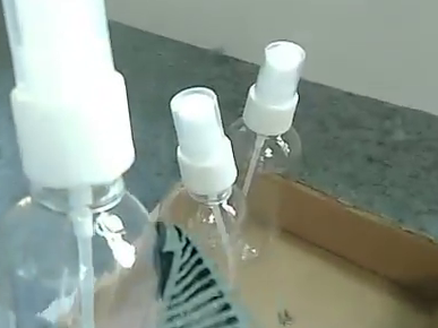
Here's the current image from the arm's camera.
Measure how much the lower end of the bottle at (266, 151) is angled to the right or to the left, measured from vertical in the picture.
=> 4 deg left
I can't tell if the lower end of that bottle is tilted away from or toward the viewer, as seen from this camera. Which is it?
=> away
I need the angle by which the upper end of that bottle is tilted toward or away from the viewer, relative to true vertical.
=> 2 deg toward
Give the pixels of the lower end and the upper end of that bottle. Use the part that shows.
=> (258, 261) and (275, 41)
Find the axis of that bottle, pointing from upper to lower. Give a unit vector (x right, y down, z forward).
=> [0.00, 0.69, 0.72]
